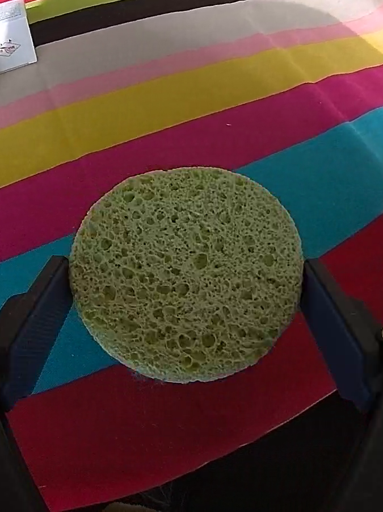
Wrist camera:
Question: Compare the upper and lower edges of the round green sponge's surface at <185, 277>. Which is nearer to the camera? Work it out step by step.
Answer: Normal (right, down, forward): (0.02, -0.32, -0.95)
Result: lower

